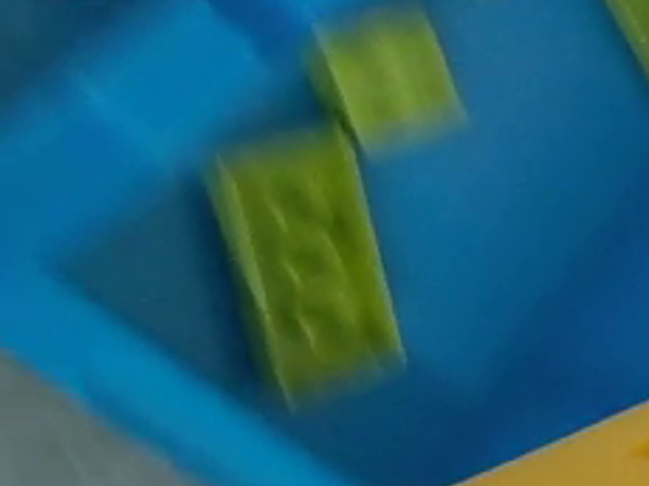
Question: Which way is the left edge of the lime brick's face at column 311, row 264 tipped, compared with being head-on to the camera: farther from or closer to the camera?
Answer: closer to the camera

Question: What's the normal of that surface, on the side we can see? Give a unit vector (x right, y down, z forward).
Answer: x=0.27, y=0.05, z=-0.96

